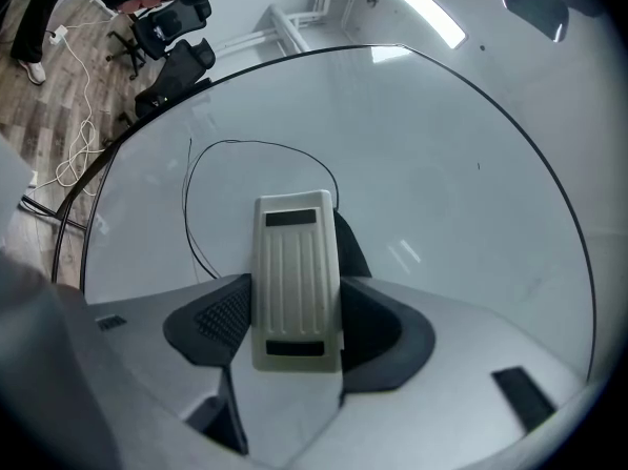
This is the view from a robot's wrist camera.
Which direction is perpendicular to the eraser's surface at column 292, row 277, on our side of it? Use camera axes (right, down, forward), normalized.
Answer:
x=-0.04, y=-0.21, z=-0.98
